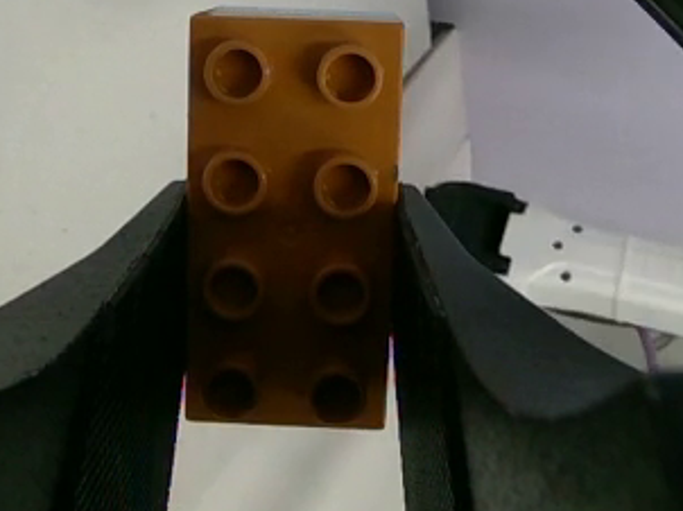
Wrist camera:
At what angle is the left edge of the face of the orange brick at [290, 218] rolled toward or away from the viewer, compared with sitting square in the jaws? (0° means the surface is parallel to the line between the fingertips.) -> toward the viewer by 1°
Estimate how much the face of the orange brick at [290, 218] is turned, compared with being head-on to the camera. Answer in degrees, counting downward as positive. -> 13
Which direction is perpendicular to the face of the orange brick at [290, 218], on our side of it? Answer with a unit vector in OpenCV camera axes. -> [0.03, 0.26, -0.96]
